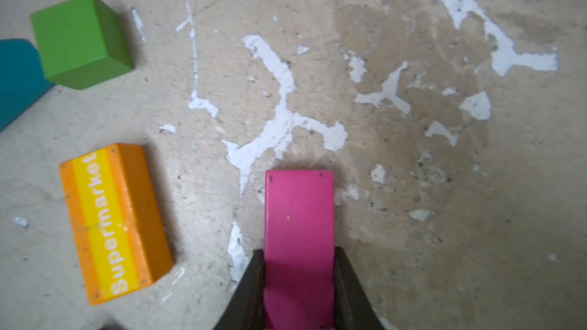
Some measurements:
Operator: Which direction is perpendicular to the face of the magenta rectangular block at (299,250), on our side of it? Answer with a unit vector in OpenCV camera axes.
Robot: [0.02, -0.01, -1.00]
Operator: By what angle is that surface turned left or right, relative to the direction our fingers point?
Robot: 1 degree right.
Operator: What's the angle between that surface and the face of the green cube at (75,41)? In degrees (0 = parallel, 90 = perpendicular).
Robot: 3 degrees.
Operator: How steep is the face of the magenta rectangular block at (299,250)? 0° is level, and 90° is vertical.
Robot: 2 degrees.
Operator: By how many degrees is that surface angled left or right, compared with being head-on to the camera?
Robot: 3 degrees right.
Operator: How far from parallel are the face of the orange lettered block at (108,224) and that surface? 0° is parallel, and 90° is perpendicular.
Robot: 3 degrees.
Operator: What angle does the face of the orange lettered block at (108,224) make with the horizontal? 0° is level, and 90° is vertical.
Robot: 1 degree.
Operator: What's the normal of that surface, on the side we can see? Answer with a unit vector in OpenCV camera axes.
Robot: [-0.03, 0.00, -1.00]
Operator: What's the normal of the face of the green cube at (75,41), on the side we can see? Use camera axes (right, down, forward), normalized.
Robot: [0.00, 0.04, -1.00]
